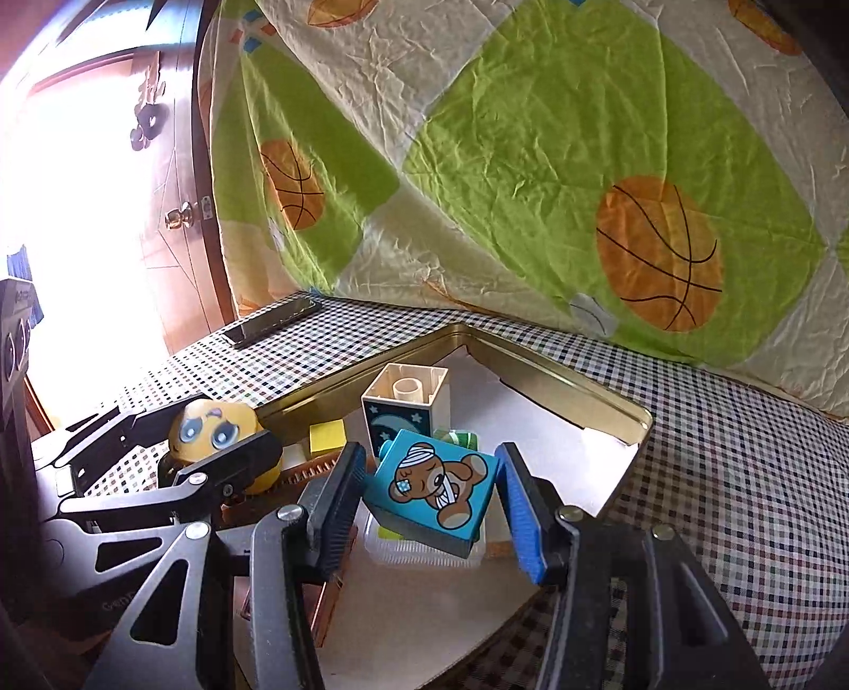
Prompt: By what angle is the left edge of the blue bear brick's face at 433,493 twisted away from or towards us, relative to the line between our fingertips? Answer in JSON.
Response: {"direction": "away", "degrees": 5}

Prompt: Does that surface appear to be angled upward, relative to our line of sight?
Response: yes

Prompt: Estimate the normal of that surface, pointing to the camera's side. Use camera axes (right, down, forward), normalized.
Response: [-0.10, -0.74, -0.66]

